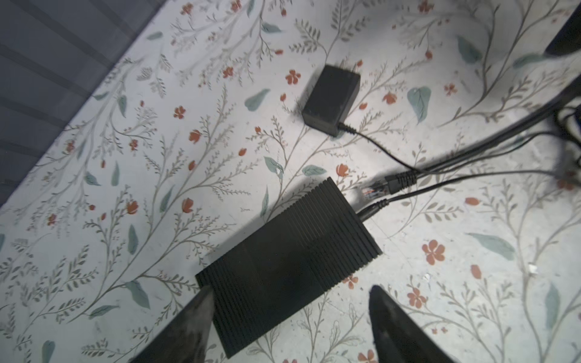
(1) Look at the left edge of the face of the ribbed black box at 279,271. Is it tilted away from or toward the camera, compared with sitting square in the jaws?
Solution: away
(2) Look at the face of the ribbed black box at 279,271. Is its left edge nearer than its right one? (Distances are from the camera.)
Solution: nope
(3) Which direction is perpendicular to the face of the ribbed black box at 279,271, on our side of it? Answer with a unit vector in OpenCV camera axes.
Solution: x=-0.24, y=-0.19, z=-0.95
